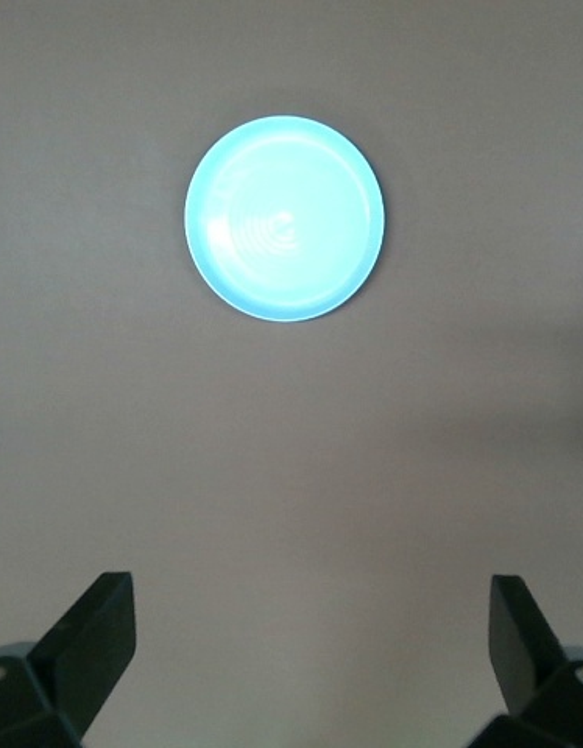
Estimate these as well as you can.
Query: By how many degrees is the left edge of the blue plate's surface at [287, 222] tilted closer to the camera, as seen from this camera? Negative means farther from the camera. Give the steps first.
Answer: Normal (right, down, forward): [-0.13, 0.17, -0.98]
Result: -8
